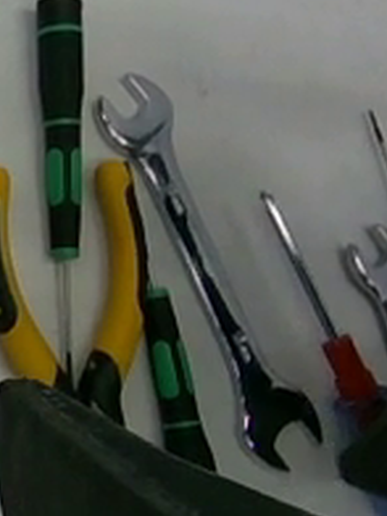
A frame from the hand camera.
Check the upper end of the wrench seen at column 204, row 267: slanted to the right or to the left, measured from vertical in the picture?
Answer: left
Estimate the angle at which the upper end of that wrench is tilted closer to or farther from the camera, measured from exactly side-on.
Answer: closer by 4 degrees
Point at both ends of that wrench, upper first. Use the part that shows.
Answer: column 119, row 78 and column 293, row 467
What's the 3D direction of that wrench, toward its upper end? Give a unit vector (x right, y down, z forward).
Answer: (-0.38, -0.92, -0.05)
